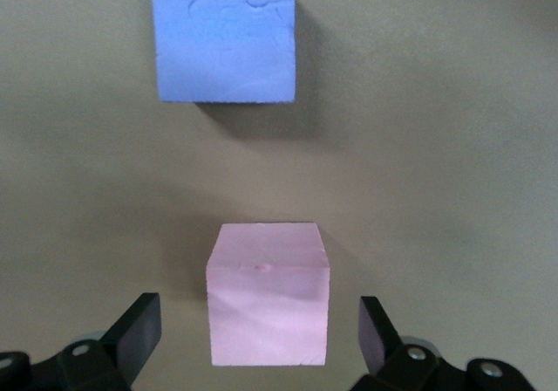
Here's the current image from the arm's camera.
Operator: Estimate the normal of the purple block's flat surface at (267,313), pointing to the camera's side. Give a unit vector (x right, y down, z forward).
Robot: [0.00, 0.27, -0.96]
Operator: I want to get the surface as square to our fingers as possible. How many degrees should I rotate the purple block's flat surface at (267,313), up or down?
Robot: Turn it 9° up.
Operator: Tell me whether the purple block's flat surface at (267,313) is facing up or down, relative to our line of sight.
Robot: Down.
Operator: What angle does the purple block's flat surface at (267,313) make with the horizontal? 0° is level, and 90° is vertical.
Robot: 2°.
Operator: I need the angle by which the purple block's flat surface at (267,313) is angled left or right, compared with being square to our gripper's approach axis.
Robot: 1° right.
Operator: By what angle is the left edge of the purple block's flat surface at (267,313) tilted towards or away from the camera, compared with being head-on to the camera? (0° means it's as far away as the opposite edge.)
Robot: 2° away from the camera.
